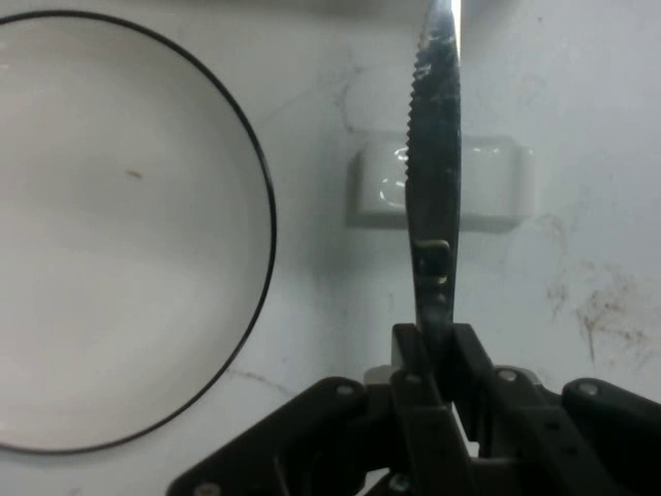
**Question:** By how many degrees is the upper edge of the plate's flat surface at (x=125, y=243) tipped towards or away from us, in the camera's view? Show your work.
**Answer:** Normal (right, down, forward): x=-0.03, y=-0.05, z=-1.00
Result: 3° away from us.

